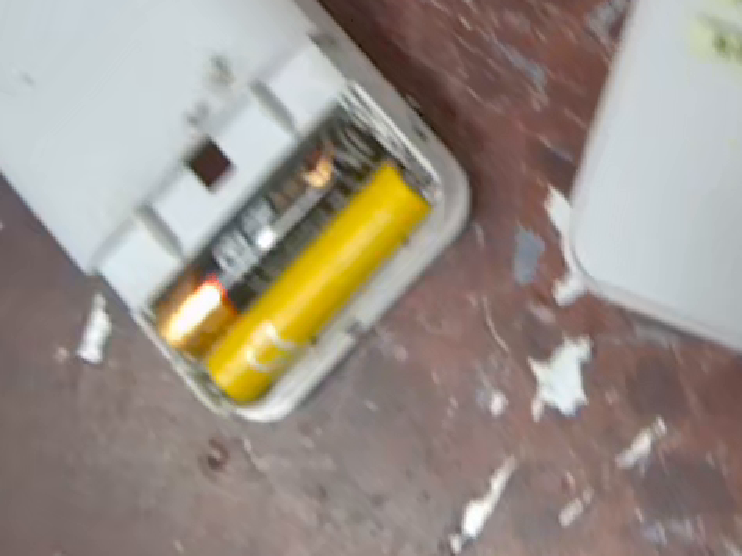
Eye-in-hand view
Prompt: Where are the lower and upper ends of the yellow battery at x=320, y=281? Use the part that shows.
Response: x=220, y=390 and x=412, y=182

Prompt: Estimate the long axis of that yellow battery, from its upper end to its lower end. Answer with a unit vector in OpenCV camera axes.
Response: [-0.65, 0.69, 0.31]

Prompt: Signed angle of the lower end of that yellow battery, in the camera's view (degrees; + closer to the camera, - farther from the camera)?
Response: -20

